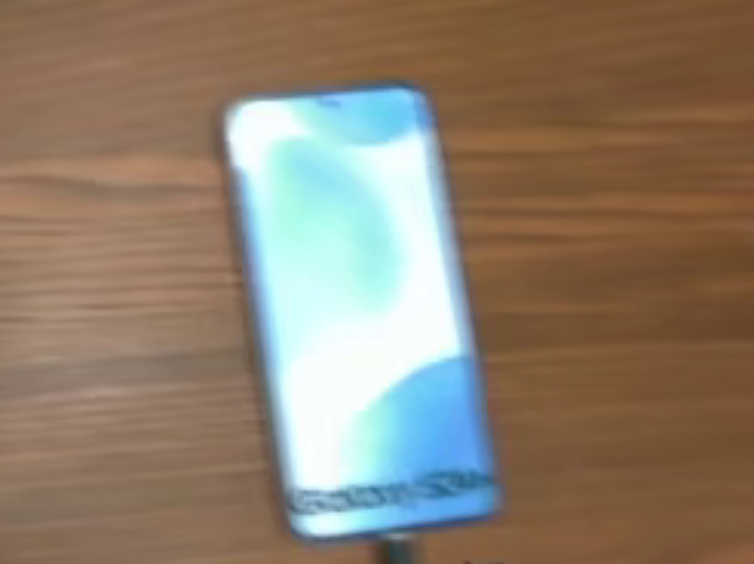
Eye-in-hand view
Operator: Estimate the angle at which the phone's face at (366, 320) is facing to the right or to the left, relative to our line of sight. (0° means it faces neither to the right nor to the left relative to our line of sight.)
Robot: right by 24 degrees
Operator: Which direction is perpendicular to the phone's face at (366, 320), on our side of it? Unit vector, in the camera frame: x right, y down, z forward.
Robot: (0.40, -0.14, -0.90)
